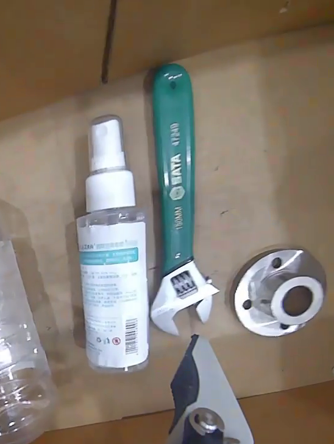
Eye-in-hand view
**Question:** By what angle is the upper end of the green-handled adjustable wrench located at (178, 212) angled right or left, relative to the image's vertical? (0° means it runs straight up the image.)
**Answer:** Left by 3°

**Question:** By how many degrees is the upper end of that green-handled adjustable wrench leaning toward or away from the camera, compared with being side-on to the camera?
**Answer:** Toward the camera by 1°

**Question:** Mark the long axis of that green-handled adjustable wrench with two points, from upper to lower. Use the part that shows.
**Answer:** (168, 64) and (184, 334)

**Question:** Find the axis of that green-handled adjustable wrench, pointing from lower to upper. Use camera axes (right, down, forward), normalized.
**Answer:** [-0.11, -0.99, -0.04]

